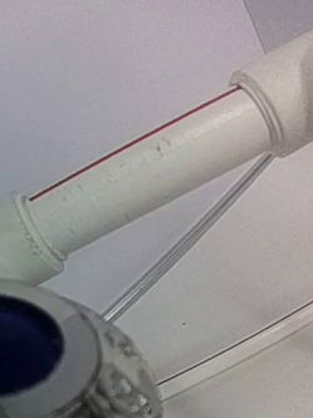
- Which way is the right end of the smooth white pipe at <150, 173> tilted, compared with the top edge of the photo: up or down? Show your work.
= Ends: right <259, 110>; left <42, 236>
Result: Up.
